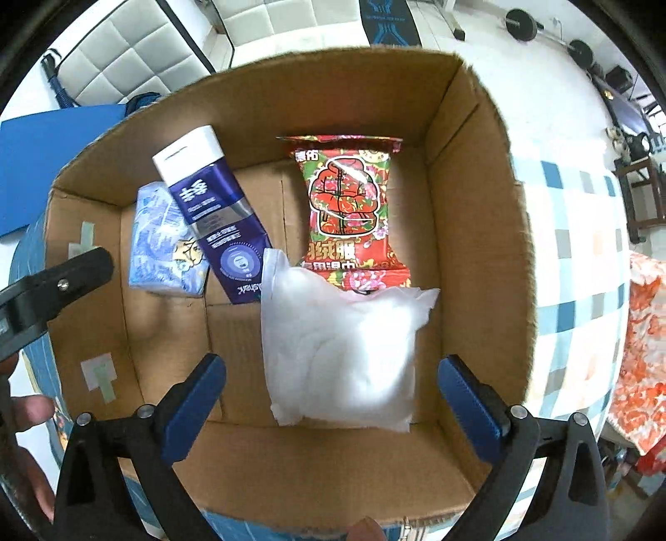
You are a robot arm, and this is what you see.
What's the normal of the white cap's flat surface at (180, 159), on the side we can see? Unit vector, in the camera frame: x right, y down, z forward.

[0.02, 0.52, -0.86]

